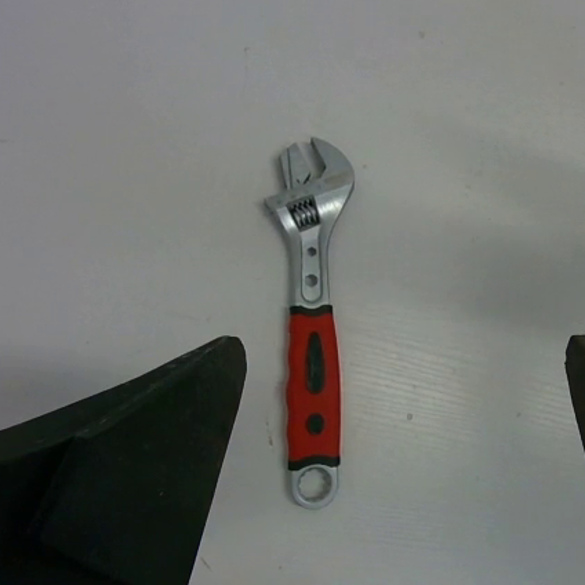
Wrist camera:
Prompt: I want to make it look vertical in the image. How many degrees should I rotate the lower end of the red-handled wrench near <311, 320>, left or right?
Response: Turn it 2 deg left

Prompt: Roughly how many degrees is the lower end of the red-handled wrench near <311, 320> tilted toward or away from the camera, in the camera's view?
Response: 9 deg toward the camera

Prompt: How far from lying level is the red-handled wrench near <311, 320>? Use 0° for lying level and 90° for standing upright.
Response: 0 deg

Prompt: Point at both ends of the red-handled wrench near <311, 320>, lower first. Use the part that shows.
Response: <317, 508> and <306, 138>

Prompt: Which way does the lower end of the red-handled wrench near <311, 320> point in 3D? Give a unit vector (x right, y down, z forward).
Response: x=0.02, y=0.98, z=-0.18

